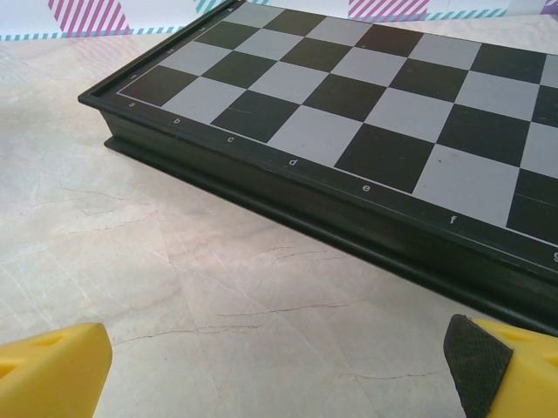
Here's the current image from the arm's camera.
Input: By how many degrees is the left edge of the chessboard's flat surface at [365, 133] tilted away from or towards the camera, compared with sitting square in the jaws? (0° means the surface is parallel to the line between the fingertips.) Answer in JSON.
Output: {"direction": "away", "degrees": 3}
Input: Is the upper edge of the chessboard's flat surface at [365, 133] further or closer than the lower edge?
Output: further
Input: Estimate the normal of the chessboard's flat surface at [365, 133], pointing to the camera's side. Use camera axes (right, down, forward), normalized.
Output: [-0.06, -0.62, -0.78]
